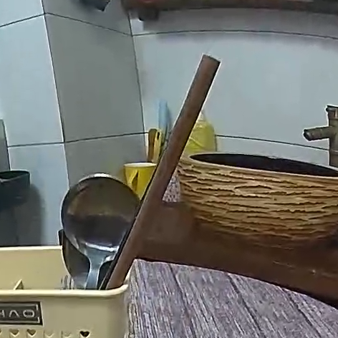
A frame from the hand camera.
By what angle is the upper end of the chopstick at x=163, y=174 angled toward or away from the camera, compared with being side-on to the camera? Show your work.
Ends: upper x=211, y=57; lower x=110, y=292
Axis, lower to upper (right, down, forward): [0.41, -0.91, -0.11]
Result: 8 deg toward.
